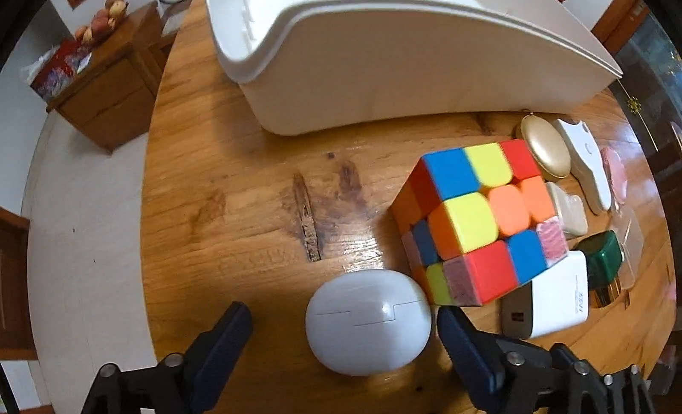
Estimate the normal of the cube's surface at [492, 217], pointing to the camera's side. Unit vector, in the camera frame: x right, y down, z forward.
(0.04, -0.33, -0.94)
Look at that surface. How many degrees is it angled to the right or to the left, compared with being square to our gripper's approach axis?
2 degrees right
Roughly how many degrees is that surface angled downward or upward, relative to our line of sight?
21 degrees up
